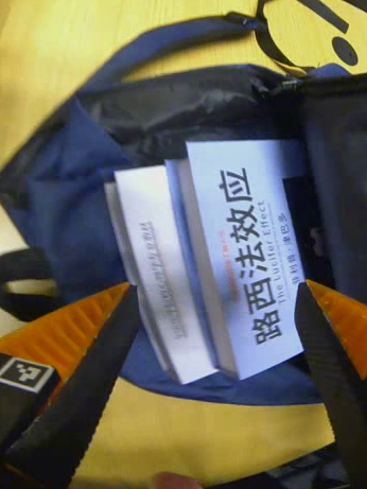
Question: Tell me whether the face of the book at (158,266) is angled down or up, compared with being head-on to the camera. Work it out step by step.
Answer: Normal (right, down, forward): [0.30, 0.09, -0.95]
Result: down

